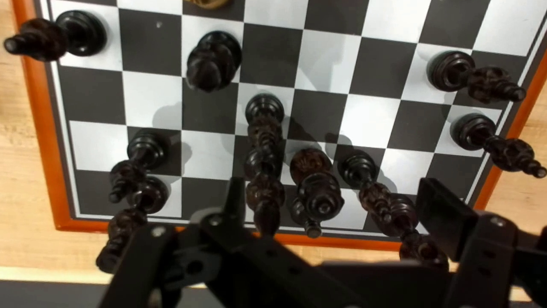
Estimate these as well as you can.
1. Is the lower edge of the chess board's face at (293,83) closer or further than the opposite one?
Further.
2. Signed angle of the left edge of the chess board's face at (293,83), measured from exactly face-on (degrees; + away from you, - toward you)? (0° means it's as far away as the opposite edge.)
-5
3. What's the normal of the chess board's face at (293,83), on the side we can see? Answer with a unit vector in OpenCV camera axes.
[0.03, 0.42, -0.91]
